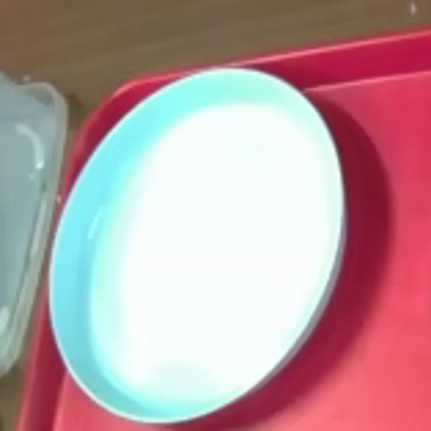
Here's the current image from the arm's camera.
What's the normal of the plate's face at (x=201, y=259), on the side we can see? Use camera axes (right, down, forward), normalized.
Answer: (-0.59, -0.35, -0.73)
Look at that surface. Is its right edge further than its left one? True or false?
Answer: False.
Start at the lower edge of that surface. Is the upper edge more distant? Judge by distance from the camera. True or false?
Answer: True.
